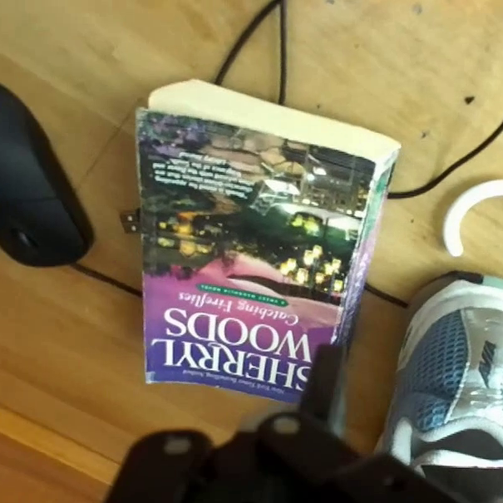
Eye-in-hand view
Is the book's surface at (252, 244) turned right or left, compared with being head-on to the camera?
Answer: Left
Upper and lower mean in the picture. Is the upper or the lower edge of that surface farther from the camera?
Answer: The lower edge
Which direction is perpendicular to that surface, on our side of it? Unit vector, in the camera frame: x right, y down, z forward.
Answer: [-0.33, 0.47, -0.82]
